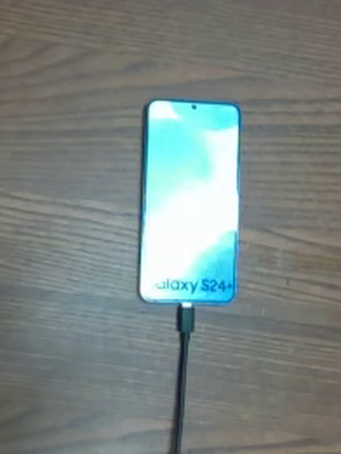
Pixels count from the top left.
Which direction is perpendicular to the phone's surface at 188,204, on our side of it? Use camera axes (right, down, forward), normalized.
(0.22, -0.14, -0.97)
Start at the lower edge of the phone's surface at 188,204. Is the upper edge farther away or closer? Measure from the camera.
farther away
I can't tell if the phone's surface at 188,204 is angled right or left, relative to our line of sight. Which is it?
right
